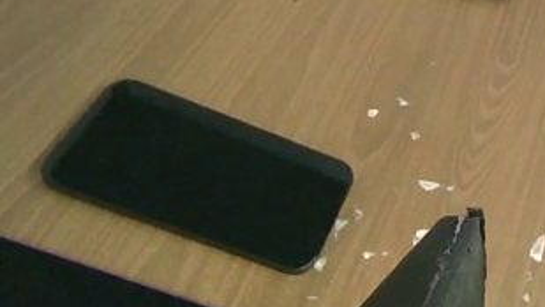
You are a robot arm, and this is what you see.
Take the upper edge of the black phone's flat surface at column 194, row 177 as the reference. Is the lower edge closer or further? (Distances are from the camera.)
Closer
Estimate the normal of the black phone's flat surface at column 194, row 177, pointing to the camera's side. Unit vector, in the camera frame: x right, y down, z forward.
[0.08, -0.48, -0.88]
